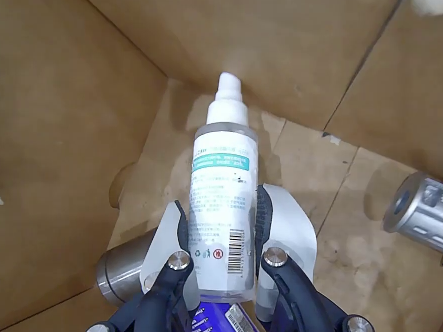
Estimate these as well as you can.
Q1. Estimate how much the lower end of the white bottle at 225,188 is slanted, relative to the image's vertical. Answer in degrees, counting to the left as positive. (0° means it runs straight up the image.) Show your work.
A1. Ends: lower 220,302; upper 228,72
Result: 2

